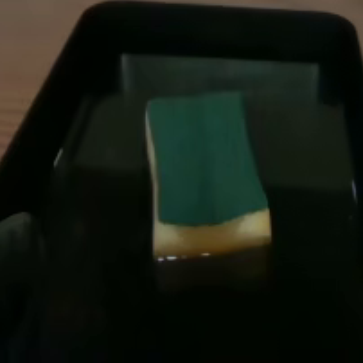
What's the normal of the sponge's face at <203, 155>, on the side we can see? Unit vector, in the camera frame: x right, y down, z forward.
x=-0.06, y=-0.67, z=-0.74

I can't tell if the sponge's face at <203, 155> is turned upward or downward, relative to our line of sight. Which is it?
Up.

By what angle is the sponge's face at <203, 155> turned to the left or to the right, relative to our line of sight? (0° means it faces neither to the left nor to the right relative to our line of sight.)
Left by 3°.

